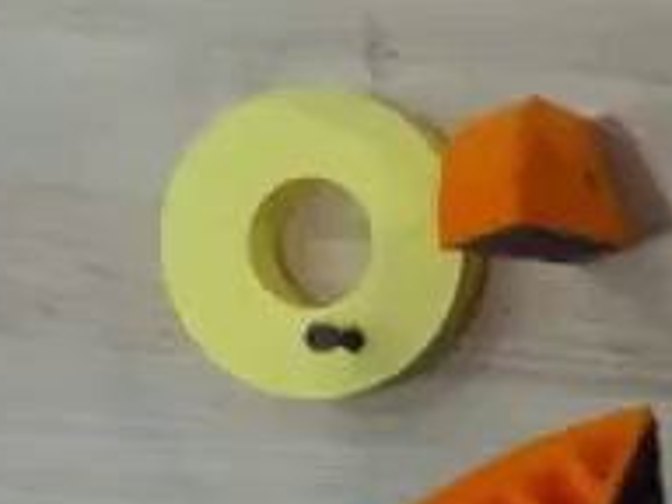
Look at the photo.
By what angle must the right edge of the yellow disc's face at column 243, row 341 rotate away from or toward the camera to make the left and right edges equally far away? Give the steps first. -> Normal (right, down, forward): (-0.48, -0.04, -0.88)
Result: turn it away from the camera by 32 degrees
